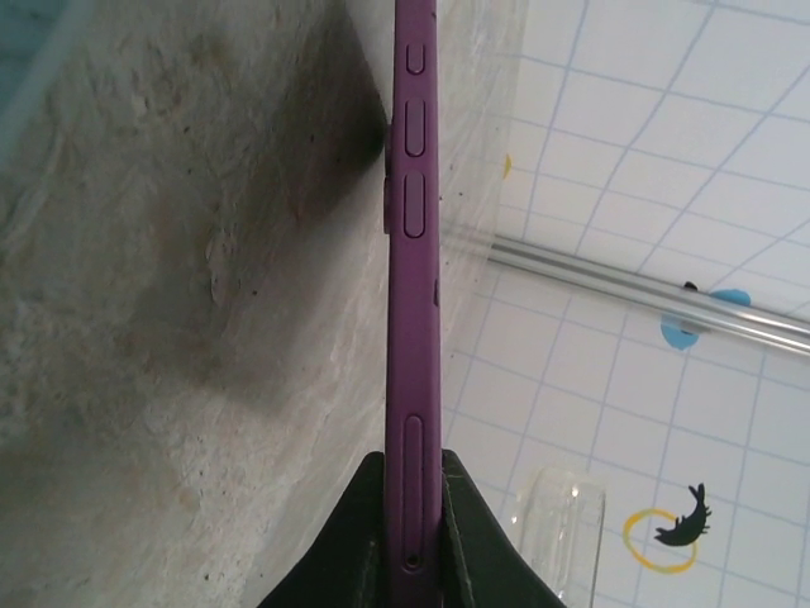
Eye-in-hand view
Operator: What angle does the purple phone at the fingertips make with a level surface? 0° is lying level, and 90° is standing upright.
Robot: 20 degrees
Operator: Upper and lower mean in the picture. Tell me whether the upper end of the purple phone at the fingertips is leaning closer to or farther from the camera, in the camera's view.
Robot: farther from the camera
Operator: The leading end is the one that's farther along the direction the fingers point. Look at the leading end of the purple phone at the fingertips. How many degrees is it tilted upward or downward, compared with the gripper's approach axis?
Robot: upward by 46 degrees
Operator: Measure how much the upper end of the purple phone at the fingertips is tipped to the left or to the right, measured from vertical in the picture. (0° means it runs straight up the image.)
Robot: 0 degrees
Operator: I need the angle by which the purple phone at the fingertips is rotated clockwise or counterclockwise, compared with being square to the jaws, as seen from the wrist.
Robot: clockwise by 1 degree
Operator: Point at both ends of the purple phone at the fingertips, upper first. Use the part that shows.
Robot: x=414, y=0 and x=413, y=607
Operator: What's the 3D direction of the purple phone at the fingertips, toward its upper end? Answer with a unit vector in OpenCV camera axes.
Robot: x=0.01, y=-0.96, z=0.29
